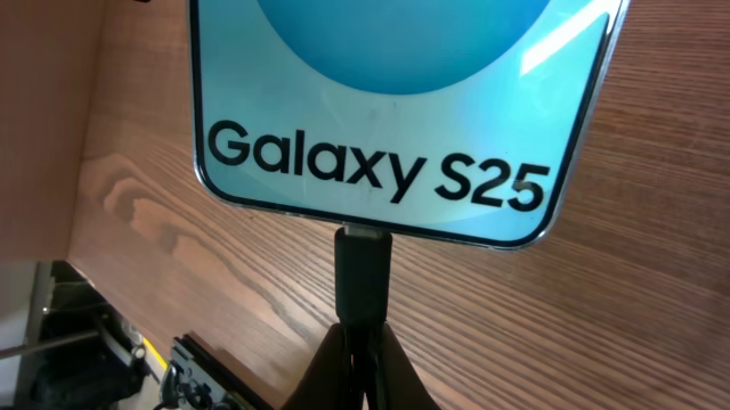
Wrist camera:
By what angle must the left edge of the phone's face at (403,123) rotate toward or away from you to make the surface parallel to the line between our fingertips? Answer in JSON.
{"turn": "toward", "degrees": 10}
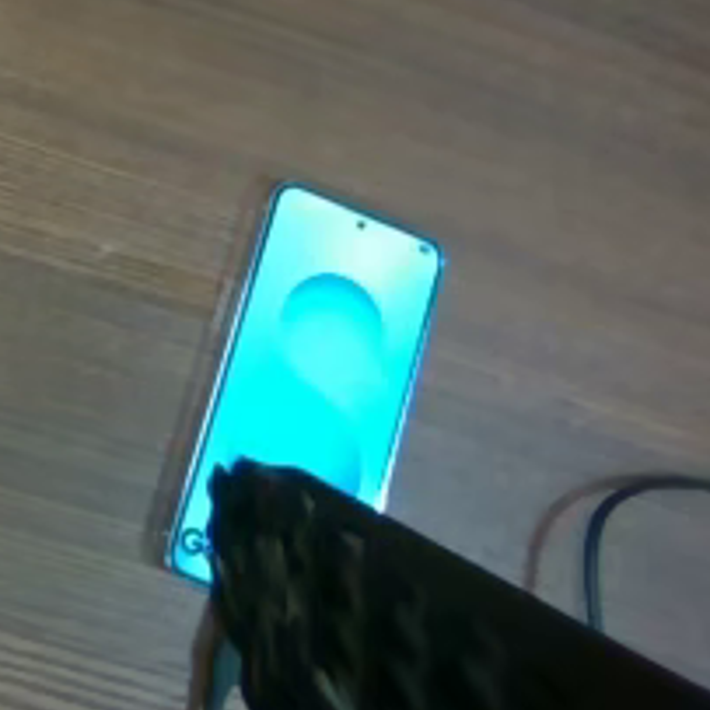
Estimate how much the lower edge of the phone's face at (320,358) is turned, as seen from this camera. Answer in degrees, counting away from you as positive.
5
